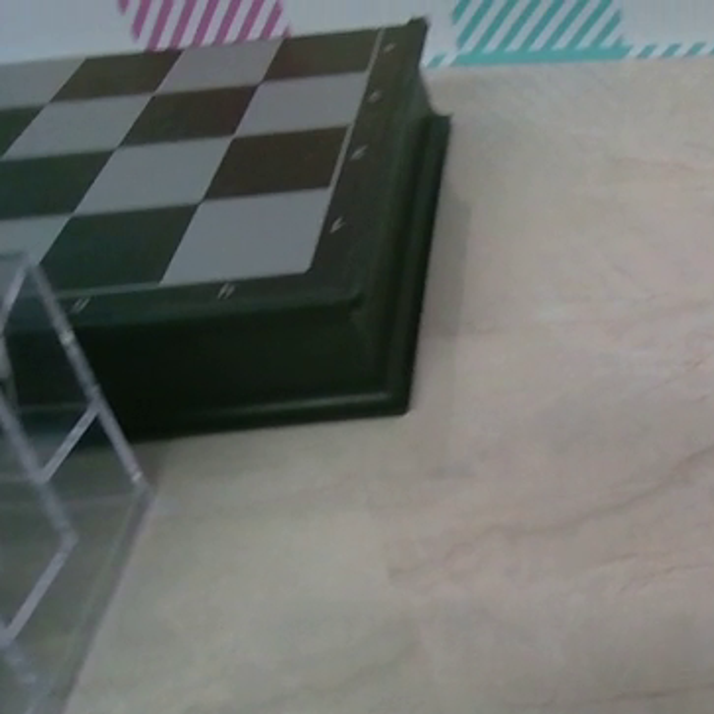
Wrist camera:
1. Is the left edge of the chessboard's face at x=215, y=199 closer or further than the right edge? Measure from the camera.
further
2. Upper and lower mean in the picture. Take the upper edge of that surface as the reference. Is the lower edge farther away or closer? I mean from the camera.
closer
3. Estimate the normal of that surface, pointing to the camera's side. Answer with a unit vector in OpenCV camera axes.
x=-0.30, y=-0.72, z=-0.62
